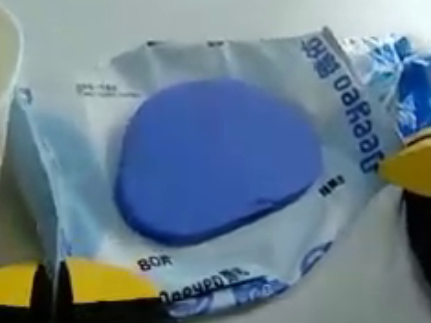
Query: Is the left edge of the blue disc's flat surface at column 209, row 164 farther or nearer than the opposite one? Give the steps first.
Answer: Normal (right, down, forward): [0.39, -0.46, -0.80]
Result: nearer
